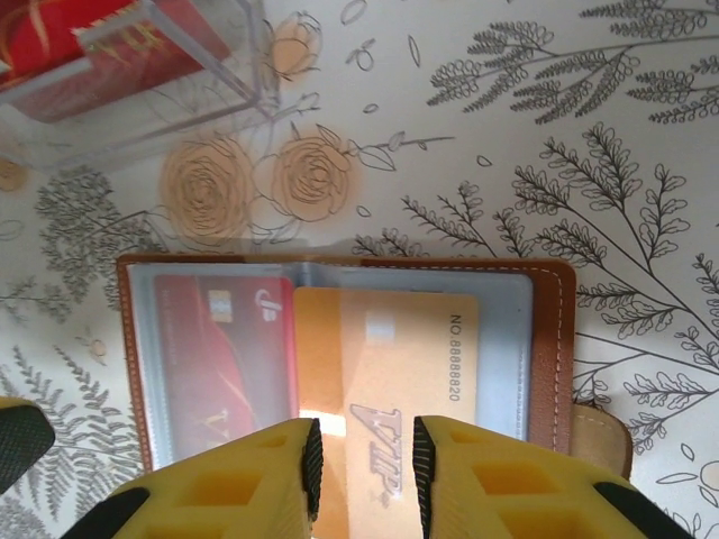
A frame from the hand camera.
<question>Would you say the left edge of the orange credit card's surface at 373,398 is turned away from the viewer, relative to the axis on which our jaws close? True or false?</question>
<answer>True.</answer>
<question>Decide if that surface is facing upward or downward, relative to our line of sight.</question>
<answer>Down.</answer>
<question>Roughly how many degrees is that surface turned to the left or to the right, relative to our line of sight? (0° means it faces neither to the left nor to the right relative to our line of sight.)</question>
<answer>18 degrees left.</answer>
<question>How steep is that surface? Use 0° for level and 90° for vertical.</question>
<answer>3 degrees.</answer>
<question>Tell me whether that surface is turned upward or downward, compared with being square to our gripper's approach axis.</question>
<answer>Up.</answer>
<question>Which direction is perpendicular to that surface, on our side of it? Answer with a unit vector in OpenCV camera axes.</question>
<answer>[-0.30, 0.16, -0.94]</answer>
